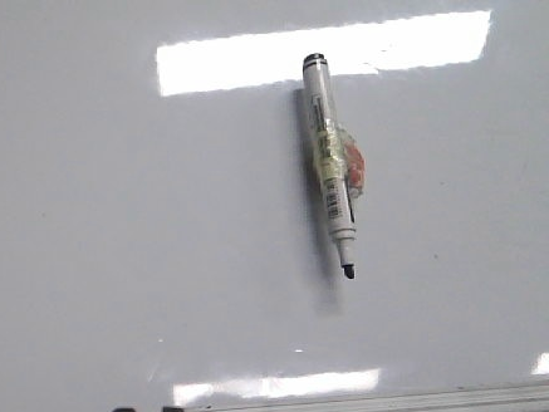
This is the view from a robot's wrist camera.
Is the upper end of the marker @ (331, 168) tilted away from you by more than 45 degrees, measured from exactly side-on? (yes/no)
no
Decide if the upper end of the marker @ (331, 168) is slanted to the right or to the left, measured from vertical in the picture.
to the left
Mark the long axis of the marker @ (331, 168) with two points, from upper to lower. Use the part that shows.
(310, 54) and (351, 278)
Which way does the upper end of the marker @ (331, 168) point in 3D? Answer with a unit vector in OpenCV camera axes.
[-0.15, -0.92, 0.36]
